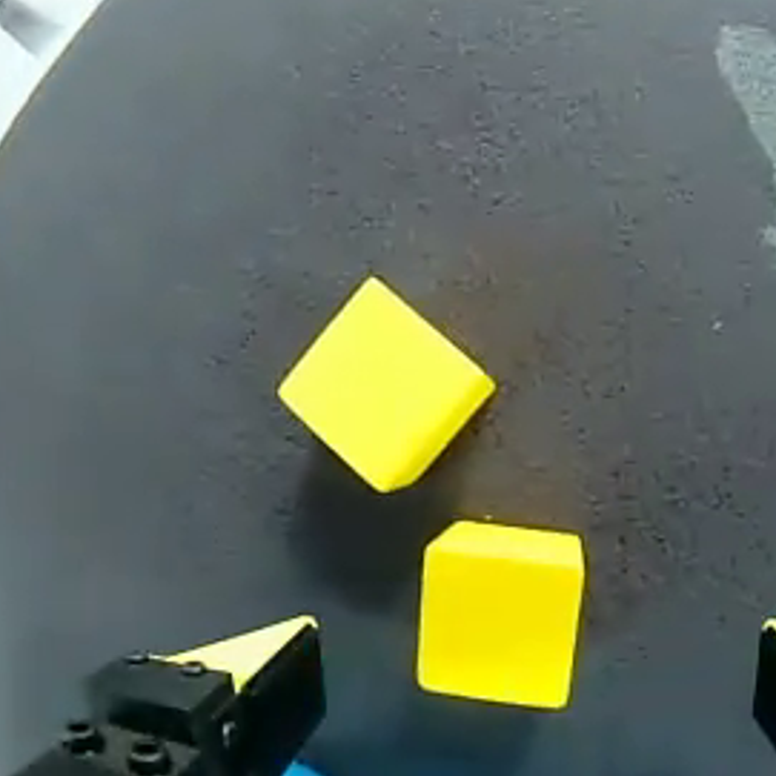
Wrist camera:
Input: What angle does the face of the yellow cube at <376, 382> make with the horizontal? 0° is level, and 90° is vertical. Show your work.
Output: Normal (right, down, forward): [-0.21, -0.10, -0.97]
Up: [-0.27, -0.08, -0.96]
Result: 4°
